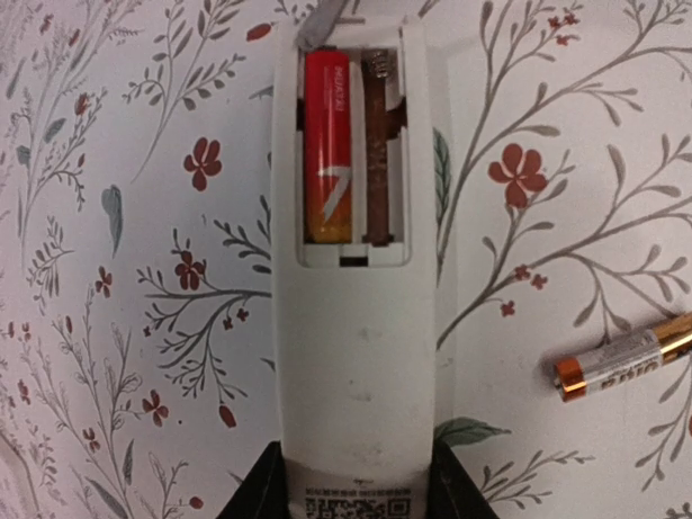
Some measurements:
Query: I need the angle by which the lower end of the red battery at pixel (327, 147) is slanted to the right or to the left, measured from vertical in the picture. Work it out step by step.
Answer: Ends: lower (328, 242); upper (328, 51)
Result: 0 deg
